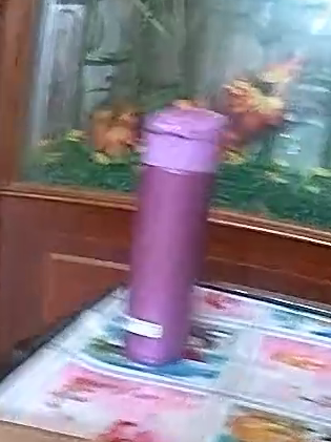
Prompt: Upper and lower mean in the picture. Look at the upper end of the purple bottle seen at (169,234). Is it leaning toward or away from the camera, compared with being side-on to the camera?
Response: toward

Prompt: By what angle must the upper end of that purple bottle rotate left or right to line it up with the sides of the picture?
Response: turn it 7 degrees left

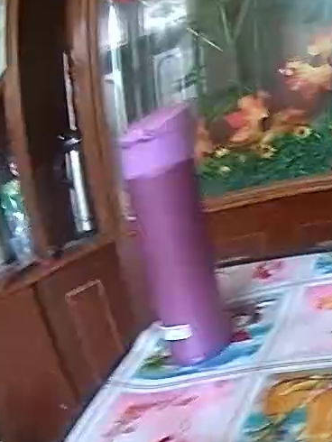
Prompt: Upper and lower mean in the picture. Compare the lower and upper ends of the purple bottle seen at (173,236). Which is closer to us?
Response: upper

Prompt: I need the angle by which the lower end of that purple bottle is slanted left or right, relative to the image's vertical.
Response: 10 degrees right

